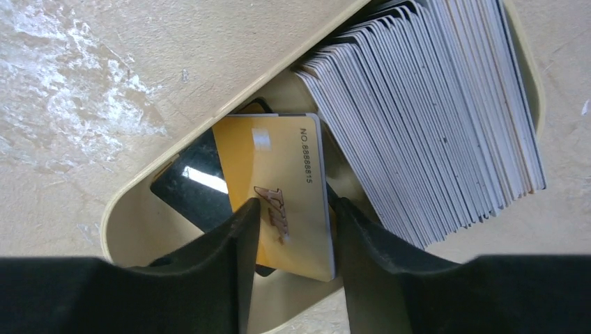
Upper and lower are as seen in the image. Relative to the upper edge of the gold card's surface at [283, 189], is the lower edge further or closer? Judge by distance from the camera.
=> Further.
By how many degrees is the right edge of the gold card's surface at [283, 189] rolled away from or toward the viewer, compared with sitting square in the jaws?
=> 30 degrees toward.
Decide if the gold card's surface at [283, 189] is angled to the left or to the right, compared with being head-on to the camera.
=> Left.
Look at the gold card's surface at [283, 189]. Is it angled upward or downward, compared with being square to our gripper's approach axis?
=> Up.
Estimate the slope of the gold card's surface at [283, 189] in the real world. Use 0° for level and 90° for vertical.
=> 35 degrees.
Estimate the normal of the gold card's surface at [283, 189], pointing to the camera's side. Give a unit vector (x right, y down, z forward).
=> x=-0.51, y=0.32, z=-0.80
